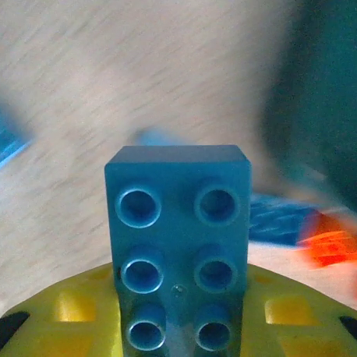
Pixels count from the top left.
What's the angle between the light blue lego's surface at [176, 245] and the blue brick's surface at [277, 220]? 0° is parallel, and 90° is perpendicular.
16°.
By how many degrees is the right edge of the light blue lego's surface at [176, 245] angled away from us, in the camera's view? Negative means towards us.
1
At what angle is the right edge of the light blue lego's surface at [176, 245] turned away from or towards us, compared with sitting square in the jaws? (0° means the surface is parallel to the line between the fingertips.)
2° away from us.
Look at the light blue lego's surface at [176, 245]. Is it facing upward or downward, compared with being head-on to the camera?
Downward.
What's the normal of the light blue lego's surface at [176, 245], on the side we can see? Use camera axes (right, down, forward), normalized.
(0.02, 0.28, -0.96)
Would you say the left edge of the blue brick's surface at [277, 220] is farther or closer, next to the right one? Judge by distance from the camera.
Closer.
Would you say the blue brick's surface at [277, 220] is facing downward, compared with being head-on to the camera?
Yes.
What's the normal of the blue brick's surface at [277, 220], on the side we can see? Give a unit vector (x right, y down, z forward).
(0.25, 0.12, -0.96)
